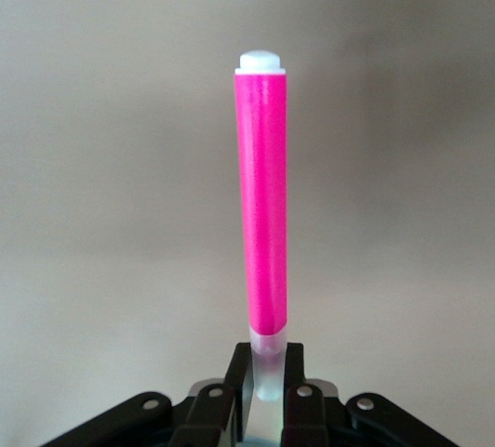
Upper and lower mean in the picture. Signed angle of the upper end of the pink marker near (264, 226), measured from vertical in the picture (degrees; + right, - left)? -2
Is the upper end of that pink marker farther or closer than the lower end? Closer
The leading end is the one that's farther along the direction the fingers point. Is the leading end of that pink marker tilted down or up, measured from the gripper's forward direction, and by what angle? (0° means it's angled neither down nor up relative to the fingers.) Down by 72 degrees
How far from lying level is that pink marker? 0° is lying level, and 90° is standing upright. 17 degrees
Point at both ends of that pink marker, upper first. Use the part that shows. (258, 51) and (270, 400)
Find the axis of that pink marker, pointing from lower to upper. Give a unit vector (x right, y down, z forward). x=-0.05, y=-0.92, z=-0.38
